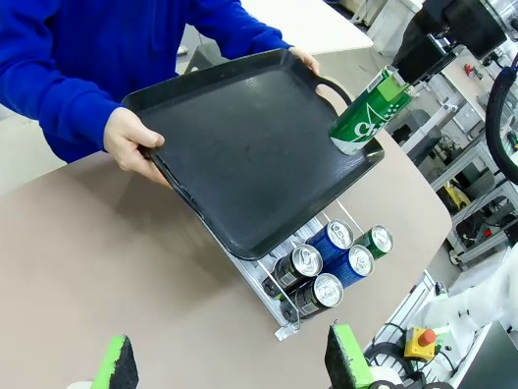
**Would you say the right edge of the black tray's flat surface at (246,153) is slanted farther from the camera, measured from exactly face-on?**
Yes.

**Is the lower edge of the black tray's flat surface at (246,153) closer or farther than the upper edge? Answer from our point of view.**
Closer.

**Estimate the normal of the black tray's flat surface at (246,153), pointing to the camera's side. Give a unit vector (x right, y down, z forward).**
(0.38, -0.48, -0.79)

